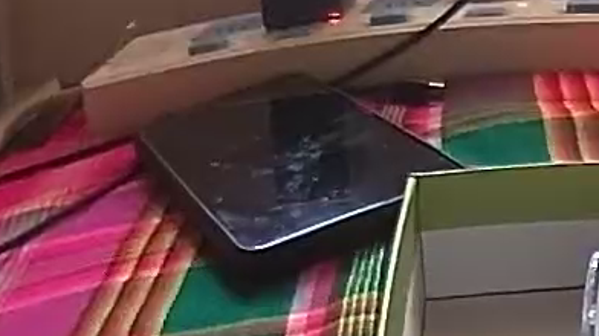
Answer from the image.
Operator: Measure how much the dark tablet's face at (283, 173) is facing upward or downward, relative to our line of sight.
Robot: 68° up.
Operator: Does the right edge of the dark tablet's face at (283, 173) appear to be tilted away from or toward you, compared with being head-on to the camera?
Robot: Toward.
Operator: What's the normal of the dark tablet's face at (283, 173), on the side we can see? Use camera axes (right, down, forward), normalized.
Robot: (-0.15, -0.91, -0.37)
